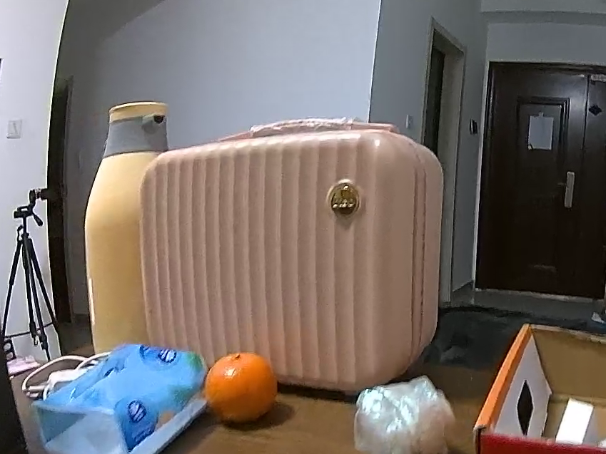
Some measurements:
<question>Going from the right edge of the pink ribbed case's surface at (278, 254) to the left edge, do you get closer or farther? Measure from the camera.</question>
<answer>Farther.</answer>
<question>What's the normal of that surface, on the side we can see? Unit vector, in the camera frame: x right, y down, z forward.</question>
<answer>x=-0.50, y=0.07, z=-0.86</answer>
